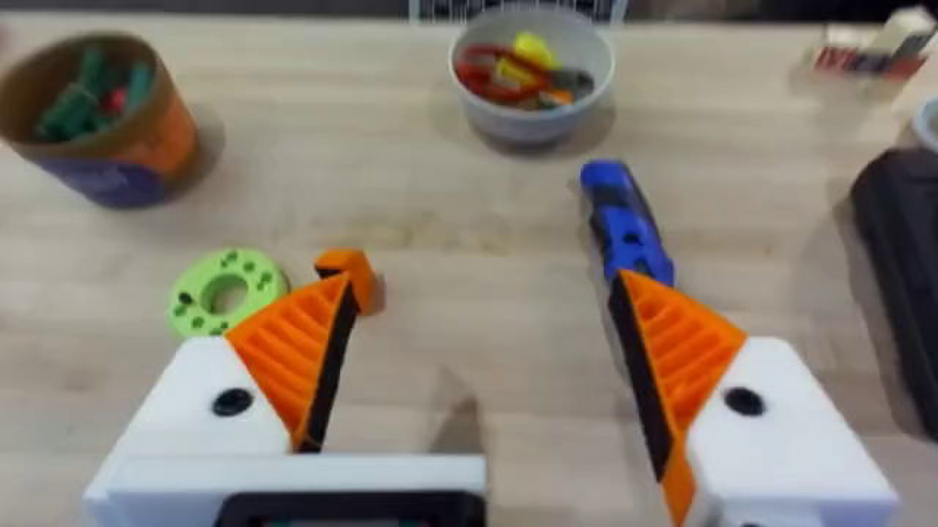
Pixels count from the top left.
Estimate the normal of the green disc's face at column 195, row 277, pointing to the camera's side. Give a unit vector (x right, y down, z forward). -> x=-0.03, y=-0.47, z=-0.88
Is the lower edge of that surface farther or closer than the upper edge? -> Closer.
